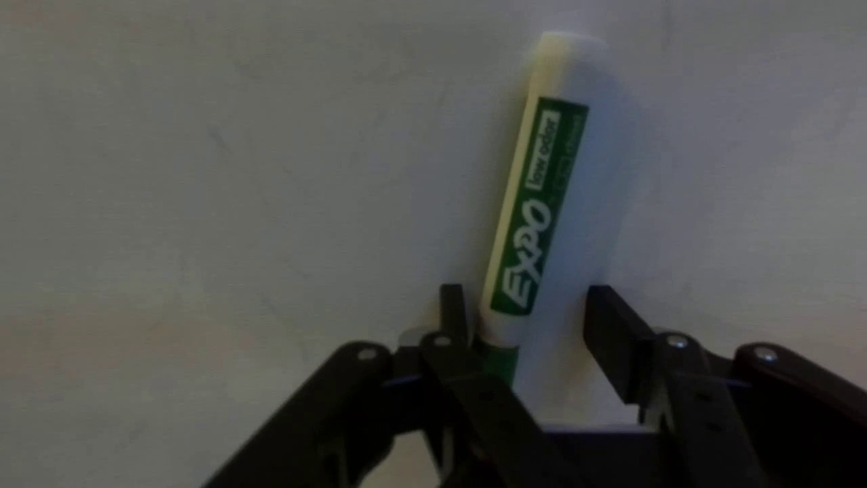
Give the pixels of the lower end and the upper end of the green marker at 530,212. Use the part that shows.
489,378 and 574,34
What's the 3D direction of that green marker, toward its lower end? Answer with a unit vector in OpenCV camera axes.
(-0.19, 0.95, 0.24)
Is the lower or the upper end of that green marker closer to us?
upper
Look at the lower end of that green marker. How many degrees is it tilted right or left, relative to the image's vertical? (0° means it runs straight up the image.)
left by 14°
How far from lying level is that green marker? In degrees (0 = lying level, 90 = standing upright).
2°
